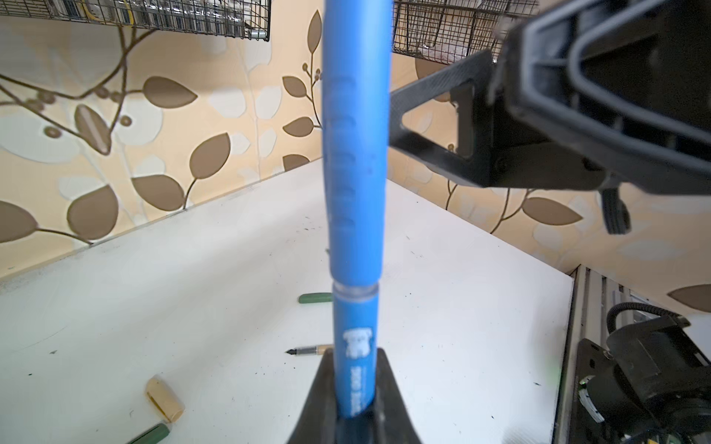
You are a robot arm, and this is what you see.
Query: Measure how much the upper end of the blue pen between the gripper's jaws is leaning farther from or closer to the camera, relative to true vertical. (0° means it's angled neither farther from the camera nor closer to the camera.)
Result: 19° farther from the camera
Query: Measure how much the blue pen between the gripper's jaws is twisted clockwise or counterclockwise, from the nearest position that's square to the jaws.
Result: 0°
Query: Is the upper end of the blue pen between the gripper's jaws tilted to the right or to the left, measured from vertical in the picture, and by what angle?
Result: 0°
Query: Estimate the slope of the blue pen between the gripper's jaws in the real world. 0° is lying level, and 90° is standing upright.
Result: 69°
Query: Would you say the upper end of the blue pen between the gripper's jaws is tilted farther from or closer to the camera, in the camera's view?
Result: closer to the camera
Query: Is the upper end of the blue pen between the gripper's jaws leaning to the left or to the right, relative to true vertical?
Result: to the left
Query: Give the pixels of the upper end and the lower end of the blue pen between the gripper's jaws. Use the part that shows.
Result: x=357, y=0 and x=355, y=417
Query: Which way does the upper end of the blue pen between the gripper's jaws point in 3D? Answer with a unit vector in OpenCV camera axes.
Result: [0.00, -0.94, -0.33]
